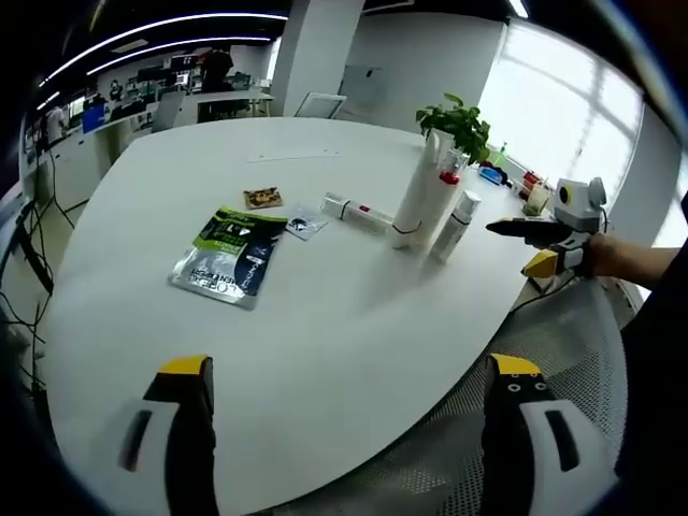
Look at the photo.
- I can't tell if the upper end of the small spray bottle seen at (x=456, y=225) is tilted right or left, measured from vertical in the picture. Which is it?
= right
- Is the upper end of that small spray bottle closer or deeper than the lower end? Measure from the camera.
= closer
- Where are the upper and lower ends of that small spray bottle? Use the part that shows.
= (x=473, y=193) and (x=437, y=258)
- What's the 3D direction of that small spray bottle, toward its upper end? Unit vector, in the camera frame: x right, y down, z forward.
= [0.22, -0.73, -0.64]
